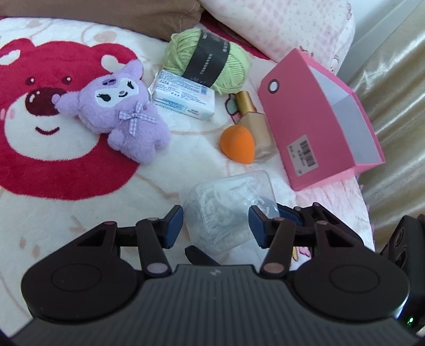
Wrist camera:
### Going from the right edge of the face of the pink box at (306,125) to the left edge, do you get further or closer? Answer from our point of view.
Further.

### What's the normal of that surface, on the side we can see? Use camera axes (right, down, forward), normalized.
x=-0.86, y=0.04, z=-0.50

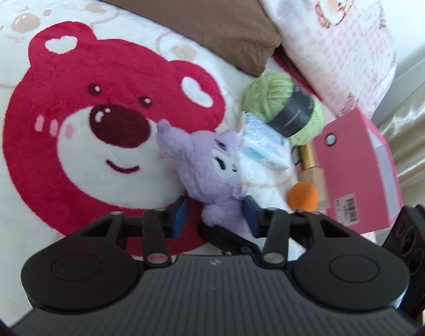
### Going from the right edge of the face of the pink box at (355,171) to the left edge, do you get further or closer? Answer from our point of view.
Further.

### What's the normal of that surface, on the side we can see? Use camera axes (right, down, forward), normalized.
x=-0.87, y=-0.15, z=-0.48

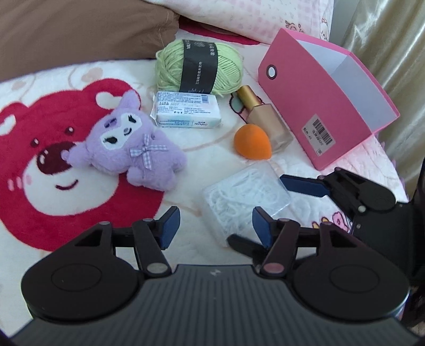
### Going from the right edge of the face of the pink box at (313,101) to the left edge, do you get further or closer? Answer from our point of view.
Further.

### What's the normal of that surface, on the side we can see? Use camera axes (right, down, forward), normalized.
x=-0.88, y=0.29, z=-0.38

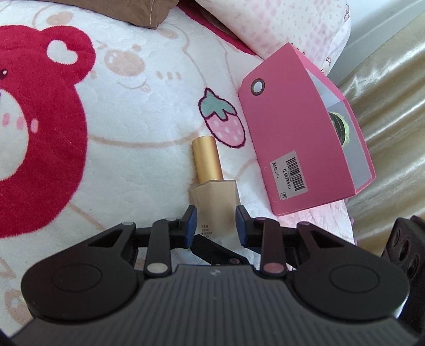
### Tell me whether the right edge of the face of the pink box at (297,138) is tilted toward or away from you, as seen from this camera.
Toward.

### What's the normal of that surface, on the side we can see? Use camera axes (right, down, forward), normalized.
x=-0.79, y=0.02, z=-0.61

